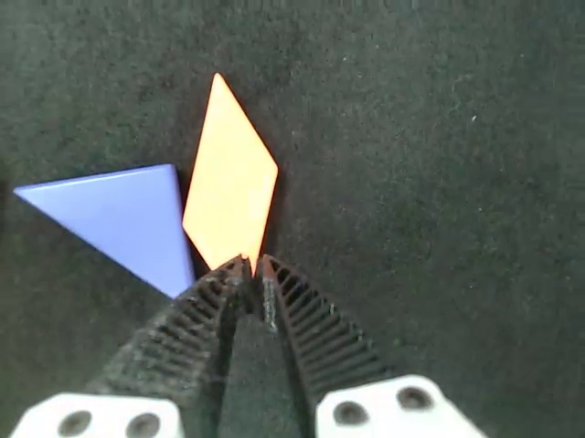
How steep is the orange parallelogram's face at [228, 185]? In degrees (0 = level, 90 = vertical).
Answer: 8 degrees
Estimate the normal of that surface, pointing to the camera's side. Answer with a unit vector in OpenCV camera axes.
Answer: [-0.05, 0.06, -1.00]
